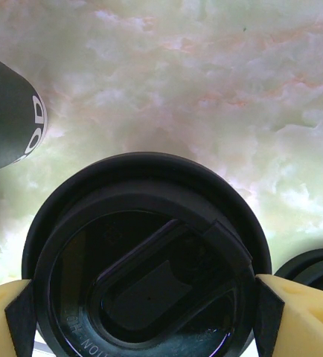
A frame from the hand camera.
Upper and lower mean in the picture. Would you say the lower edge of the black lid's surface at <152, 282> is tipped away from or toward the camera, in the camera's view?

away

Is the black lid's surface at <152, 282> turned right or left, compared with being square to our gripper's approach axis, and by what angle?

left by 3 degrees

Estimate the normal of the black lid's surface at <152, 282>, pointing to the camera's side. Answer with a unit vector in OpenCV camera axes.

(0.02, 0.19, -0.98)

